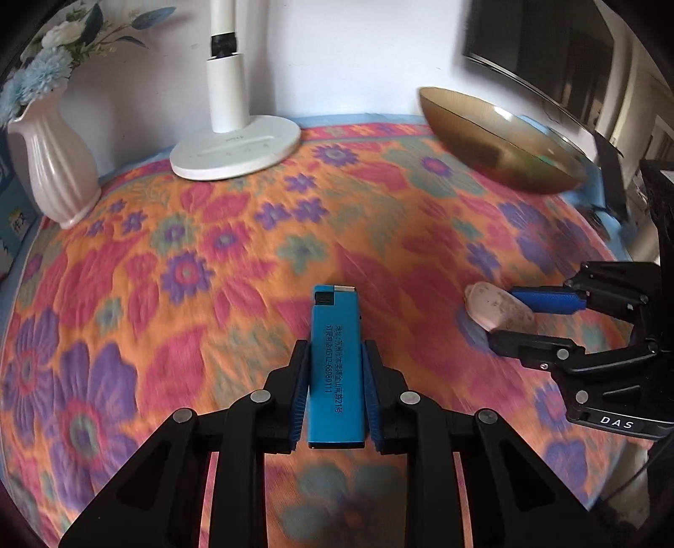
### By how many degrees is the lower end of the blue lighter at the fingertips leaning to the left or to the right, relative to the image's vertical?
left by 1°

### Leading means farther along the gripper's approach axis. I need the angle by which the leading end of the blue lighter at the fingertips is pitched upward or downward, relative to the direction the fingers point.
up by 36°

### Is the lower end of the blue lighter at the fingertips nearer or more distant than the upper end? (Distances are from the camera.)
nearer

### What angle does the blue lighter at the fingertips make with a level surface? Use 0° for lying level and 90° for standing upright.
3°

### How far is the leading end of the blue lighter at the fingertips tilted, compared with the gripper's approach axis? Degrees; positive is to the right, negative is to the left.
1

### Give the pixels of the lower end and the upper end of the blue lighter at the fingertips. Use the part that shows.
(x=336, y=449) and (x=337, y=285)

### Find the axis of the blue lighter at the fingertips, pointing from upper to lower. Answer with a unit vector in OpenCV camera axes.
[-0.01, 0.76, -0.65]

